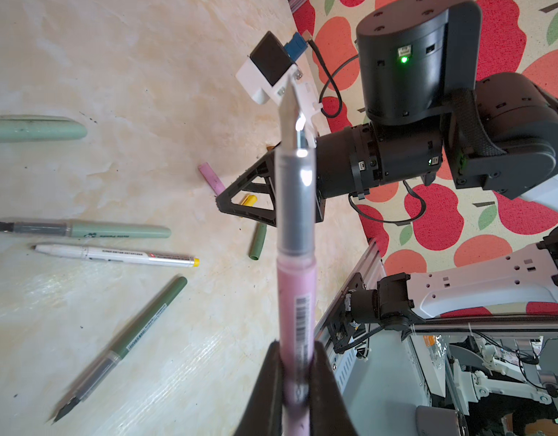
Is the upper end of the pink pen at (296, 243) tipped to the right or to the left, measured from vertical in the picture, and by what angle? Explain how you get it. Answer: Ends: upper (294, 79); lower (299, 435)
Result: To the left by 1°.
